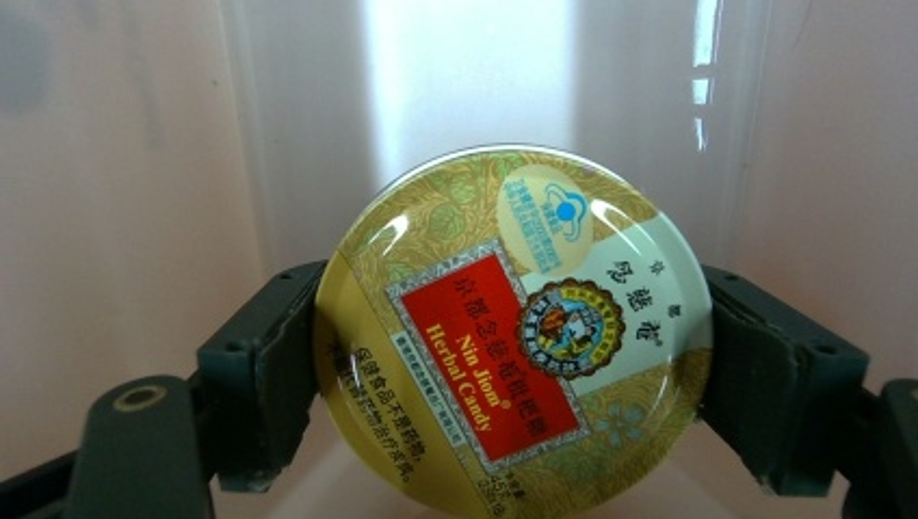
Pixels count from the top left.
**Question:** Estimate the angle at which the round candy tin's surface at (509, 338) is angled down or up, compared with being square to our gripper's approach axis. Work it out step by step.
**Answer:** Normal (right, down, forward): (-0.04, 0.21, -0.98)
Fingers: (-0.01, -0.31, 0.95)
Result: 6 degrees up

